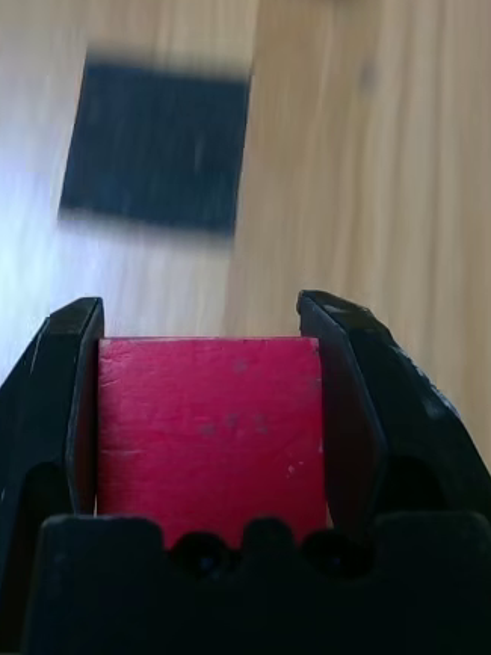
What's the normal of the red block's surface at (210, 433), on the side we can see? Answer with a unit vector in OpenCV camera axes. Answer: x=0.19, y=-0.18, z=-0.97
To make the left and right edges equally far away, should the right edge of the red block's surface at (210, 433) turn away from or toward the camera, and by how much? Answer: turn it toward the camera by 8 degrees
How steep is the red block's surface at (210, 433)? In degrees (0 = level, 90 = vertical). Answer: 1 degree
